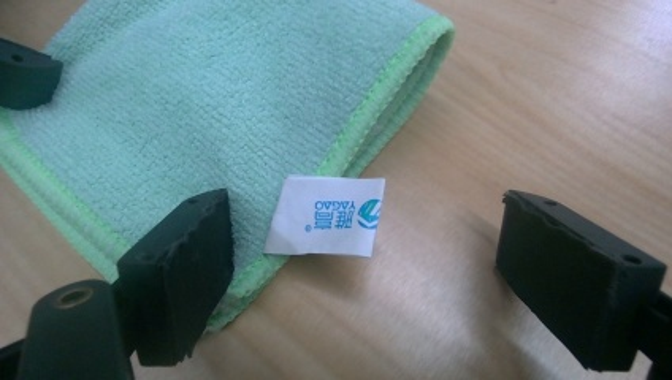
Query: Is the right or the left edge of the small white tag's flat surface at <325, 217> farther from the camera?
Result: Left.
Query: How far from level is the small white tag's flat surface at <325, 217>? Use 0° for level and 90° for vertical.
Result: 23°.
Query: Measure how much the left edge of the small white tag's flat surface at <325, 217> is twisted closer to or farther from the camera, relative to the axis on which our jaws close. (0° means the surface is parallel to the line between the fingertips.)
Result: 18° farther.
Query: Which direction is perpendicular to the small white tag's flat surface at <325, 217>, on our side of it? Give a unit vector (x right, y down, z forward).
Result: x=-0.30, y=-0.15, z=-0.94
